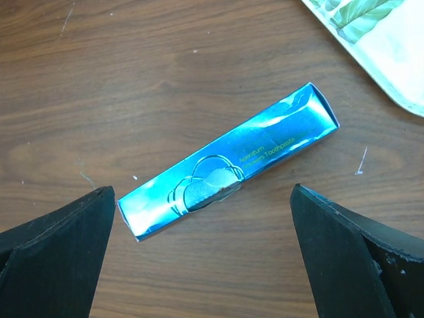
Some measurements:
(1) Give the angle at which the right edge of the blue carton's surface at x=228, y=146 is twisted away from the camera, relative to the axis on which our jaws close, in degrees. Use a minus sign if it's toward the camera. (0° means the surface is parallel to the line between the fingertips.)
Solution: -17
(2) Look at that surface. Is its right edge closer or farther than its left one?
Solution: Closer.
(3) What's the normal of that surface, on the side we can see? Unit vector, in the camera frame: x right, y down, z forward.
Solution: x=-0.28, y=0.02, z=-0.96
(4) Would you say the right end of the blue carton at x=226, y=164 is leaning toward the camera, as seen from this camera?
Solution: Yes.
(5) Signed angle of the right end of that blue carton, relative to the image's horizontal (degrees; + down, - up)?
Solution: -31
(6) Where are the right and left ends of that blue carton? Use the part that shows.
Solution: x=327, y=102 and x=127, y=224
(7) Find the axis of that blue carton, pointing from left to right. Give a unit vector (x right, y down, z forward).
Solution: x=0.82, y=-0.51, z=-0.25
